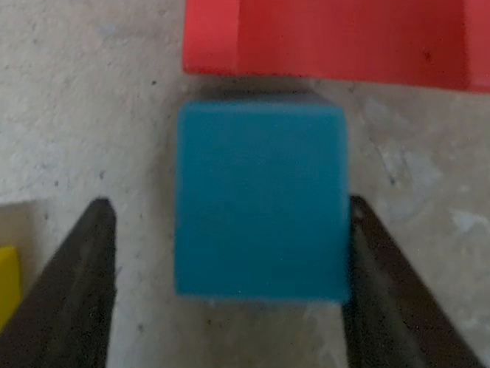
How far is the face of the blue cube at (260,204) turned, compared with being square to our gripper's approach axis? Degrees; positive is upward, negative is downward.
37
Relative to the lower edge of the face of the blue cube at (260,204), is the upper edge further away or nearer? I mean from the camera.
Nearer.
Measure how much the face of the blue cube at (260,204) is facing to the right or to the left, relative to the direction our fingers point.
5° to the left.
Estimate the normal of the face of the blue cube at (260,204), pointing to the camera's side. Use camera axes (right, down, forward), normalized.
(-0.02, 0.23, -0.97)
